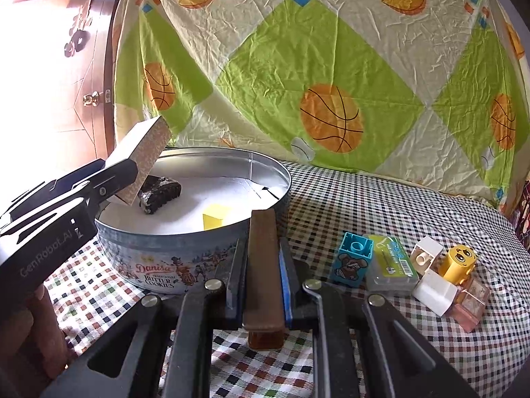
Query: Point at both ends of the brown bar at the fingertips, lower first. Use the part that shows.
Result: (x=263, y=347) and (x=263, y=209)
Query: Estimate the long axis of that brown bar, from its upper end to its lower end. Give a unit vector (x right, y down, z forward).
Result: x=0.01, y=0.55, z=-0.83
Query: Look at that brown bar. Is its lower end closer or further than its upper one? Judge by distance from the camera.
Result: Closer.
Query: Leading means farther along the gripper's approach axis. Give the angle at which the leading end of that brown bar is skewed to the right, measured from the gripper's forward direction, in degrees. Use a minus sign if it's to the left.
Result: 1
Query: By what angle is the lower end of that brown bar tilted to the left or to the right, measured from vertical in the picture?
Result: 0 degrees.
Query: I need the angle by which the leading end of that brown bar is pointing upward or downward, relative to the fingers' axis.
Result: Upward by 16 degrees.
